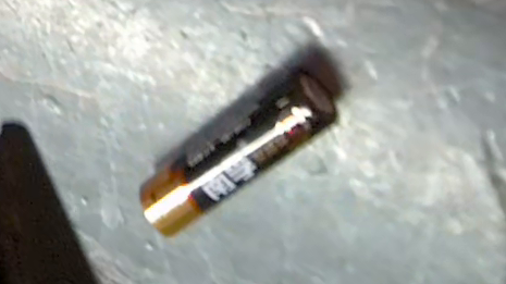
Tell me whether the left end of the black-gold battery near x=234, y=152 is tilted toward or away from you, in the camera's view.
Away.
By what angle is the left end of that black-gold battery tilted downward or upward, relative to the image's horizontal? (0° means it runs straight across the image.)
36° down.
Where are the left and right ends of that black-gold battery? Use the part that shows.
x=145, y=216 and x=325, y=86
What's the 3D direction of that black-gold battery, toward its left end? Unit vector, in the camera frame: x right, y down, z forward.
(-0.71, 0.51, 0.48)
